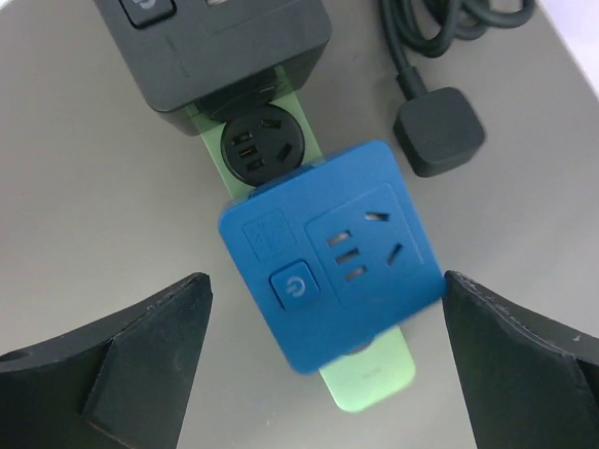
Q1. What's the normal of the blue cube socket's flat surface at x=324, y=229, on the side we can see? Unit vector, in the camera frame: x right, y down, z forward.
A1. [0.08, 0.10, -0.99]

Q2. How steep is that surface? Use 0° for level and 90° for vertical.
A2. 2°.

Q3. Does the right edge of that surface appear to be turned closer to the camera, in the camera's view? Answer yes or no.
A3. No.

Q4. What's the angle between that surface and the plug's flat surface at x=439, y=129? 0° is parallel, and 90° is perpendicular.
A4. 16°.

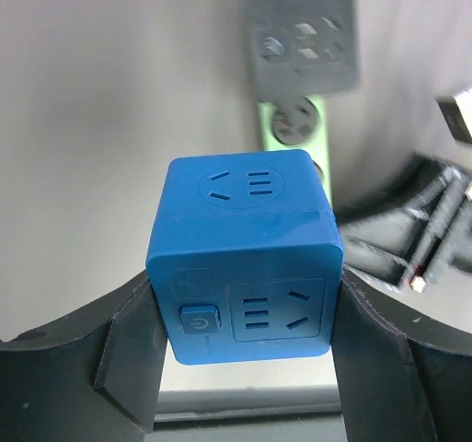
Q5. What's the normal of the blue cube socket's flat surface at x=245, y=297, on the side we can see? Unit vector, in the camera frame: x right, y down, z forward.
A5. [0.00, 0.56, -0.83]

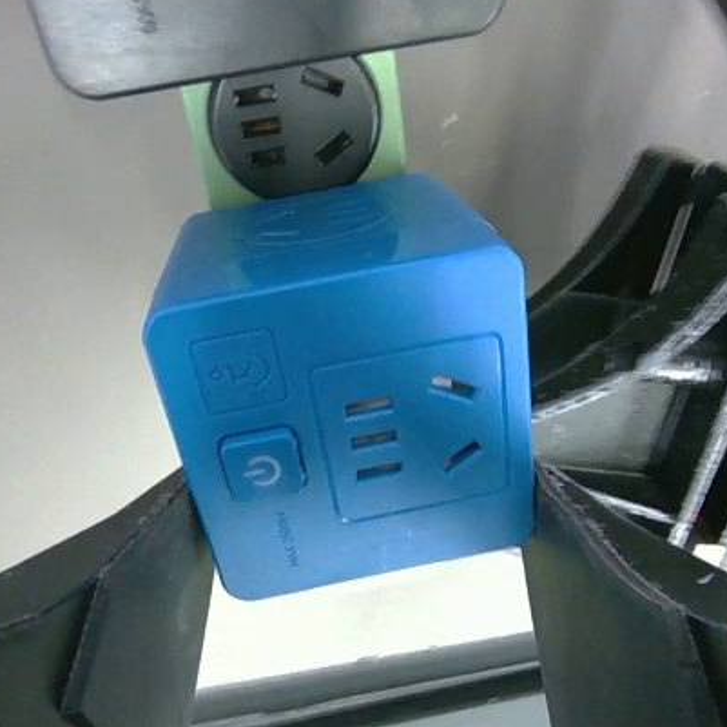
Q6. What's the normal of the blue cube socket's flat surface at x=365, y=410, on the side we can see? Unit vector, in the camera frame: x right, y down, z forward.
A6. [0.10, 0.34, -0.93]

